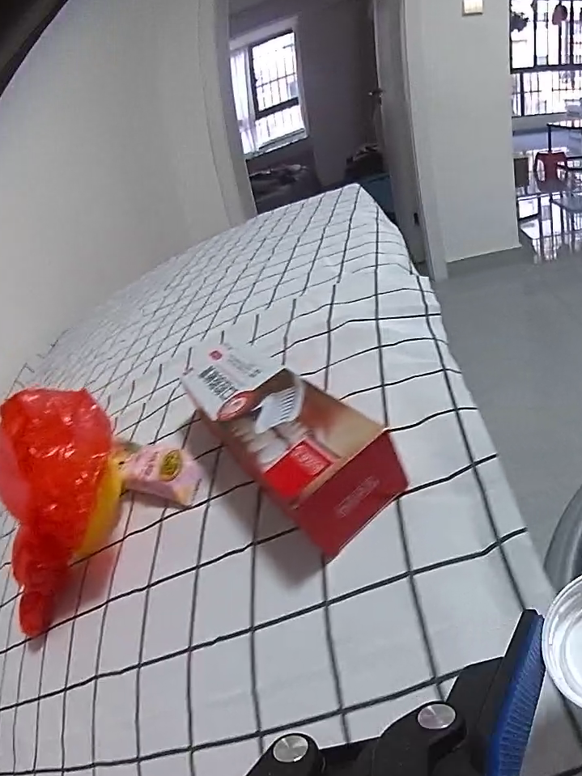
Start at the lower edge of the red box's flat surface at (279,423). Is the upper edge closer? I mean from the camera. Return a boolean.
False
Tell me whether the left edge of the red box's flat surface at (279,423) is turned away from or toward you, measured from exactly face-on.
Away.
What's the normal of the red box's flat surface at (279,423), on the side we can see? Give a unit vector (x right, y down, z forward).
x=-0.40, y=-0.80, z=-0.45
